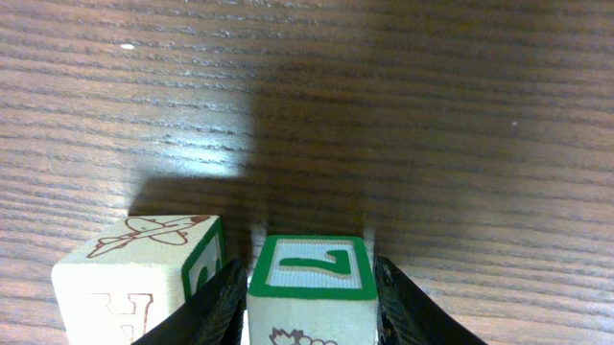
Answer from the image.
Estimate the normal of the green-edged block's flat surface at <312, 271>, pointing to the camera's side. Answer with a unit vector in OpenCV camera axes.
[0.00, -0.95, -0.32]

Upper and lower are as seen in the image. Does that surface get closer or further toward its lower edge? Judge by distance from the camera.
Closer

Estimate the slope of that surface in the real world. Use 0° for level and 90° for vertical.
87°

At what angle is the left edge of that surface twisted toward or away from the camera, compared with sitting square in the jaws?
0°

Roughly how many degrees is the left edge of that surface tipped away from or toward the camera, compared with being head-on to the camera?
Toward the camera by 1°

